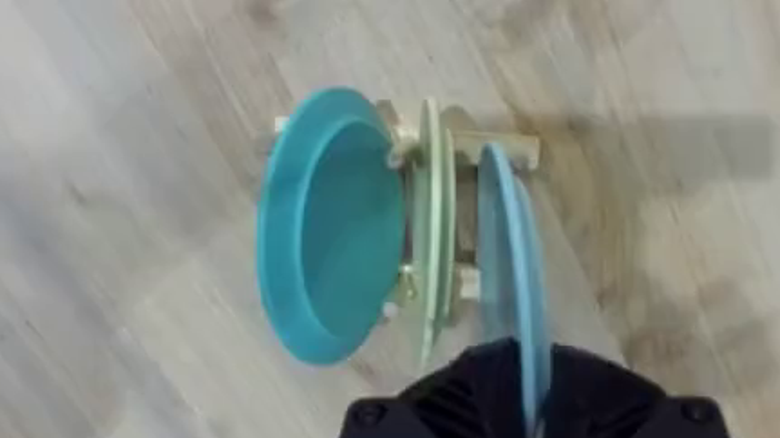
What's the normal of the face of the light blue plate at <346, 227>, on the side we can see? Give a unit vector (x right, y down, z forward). x=0.89, y=0.07, z=-0.45
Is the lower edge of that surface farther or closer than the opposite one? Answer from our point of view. farther
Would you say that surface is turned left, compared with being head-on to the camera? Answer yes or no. no
